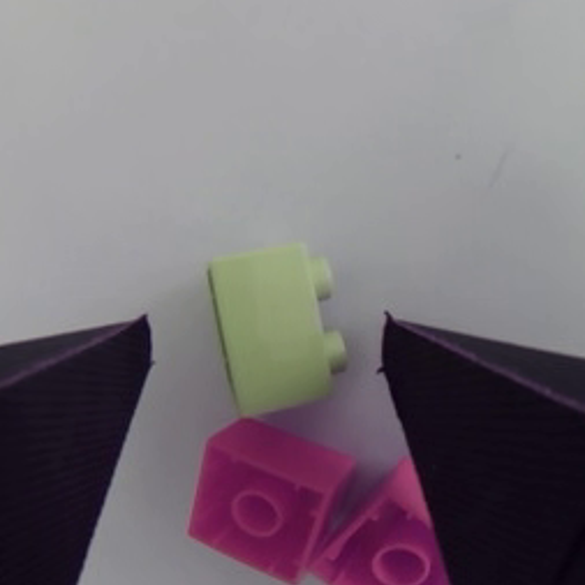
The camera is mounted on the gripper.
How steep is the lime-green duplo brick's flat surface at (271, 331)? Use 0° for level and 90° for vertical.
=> 26°
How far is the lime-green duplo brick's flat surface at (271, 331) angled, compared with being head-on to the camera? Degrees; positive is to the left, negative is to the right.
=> -1
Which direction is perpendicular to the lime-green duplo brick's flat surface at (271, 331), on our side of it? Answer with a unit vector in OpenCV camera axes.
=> x=0.06, y=0.05, z=-1.00
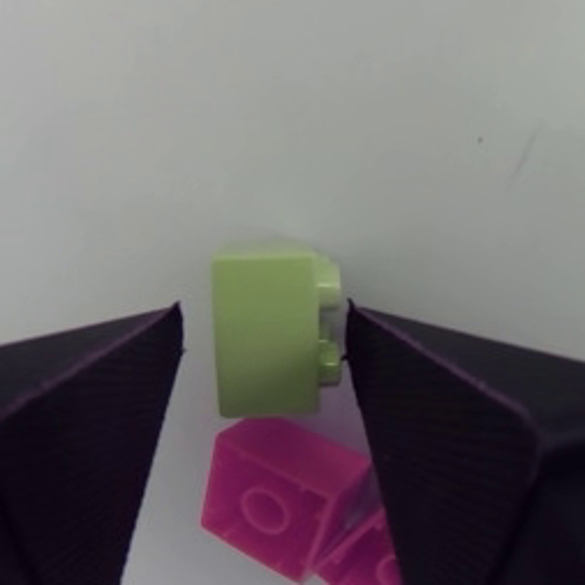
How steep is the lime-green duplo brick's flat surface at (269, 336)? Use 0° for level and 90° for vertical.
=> 32°
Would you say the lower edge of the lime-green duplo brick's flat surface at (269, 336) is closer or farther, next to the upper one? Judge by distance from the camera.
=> farther
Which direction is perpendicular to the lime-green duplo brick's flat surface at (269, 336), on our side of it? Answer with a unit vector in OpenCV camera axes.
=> x=0.03, y=0.22, z=-0.98
